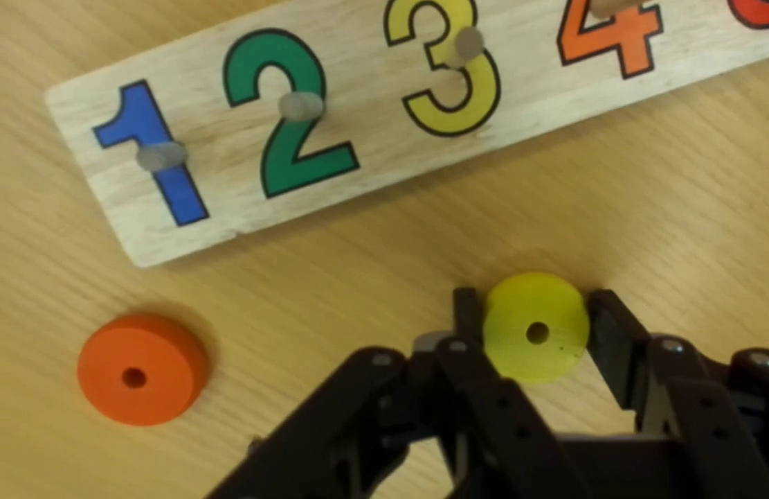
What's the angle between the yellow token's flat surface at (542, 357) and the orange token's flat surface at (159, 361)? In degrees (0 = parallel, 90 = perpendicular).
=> 4 degrees
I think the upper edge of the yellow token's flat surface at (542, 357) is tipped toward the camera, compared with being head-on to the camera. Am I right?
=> Yes
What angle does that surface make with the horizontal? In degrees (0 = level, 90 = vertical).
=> 4 degrees
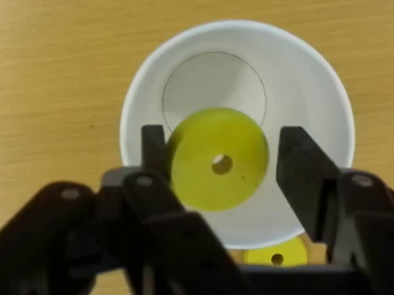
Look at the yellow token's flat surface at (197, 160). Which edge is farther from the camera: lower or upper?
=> The lower edge
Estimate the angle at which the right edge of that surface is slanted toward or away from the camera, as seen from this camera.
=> 0 degrees
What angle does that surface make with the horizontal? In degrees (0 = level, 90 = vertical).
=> 10 degrees
